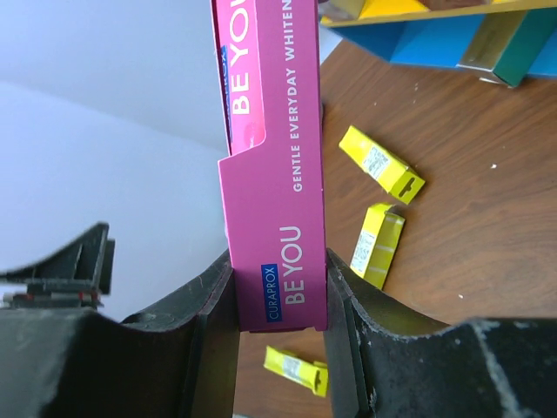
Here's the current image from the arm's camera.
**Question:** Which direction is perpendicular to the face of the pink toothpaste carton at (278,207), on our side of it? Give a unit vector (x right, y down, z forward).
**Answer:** [0.01, 0.24, -0.97]

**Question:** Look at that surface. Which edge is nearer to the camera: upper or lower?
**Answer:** Upper.

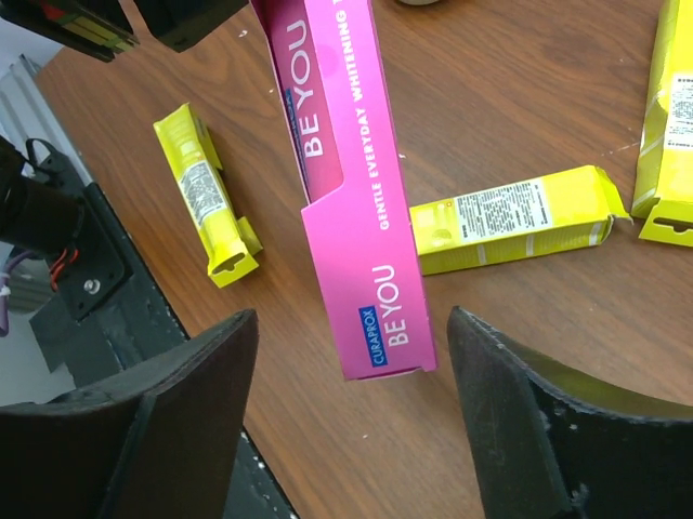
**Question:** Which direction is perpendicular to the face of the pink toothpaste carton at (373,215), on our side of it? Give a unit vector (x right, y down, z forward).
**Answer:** [-0.04, 0.28, -0.96]

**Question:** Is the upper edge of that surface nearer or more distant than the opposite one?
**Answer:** Nearer.

